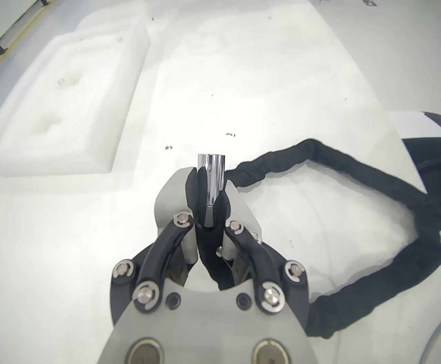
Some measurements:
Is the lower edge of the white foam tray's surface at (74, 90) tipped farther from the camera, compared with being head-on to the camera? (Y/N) N
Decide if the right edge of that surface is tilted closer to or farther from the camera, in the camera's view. closer
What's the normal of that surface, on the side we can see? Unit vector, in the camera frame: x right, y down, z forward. [-0.09, -0.40, -0.91]
